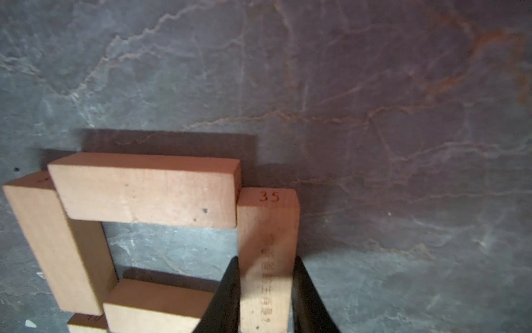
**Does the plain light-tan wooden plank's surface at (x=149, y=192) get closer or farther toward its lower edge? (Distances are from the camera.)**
farther

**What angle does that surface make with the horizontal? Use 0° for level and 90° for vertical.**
0 degrees

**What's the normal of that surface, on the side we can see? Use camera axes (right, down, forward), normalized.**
[-0.06, 0.39, -0.92]

